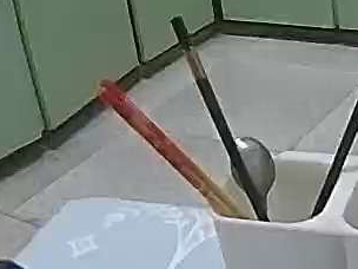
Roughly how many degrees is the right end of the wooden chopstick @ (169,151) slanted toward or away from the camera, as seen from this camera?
Away by 24°.
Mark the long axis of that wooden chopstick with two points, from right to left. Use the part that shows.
(240,218) and (99,82)
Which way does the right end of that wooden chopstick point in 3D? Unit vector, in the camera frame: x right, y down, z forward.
[0.66, 0.64, 0.39]
